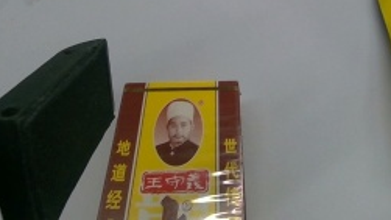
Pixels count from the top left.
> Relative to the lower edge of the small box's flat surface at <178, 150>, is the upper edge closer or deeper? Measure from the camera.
deeper
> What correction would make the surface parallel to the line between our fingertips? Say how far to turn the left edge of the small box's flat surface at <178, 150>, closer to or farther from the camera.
turn it farther from the camera by 1°
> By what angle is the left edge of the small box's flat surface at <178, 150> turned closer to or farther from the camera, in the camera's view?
farther by 6°
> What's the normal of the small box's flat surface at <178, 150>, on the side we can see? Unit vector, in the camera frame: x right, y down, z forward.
(-0.05, -0.49, -0.87)
